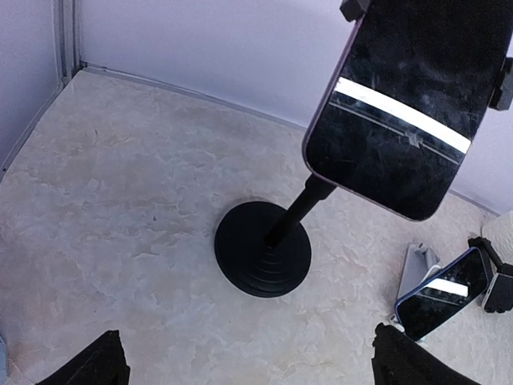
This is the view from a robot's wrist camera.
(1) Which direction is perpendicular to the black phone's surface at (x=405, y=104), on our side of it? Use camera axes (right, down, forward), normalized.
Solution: [-0.08, 0.33, -0.94]
